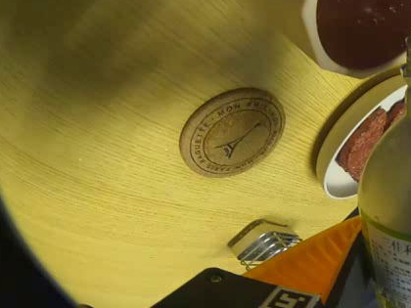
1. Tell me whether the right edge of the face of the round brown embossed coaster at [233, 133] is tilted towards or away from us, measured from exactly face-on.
away
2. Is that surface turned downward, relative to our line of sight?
yep
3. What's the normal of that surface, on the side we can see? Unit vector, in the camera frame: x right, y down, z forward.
x=0.38, y=0.62, z=-0.69
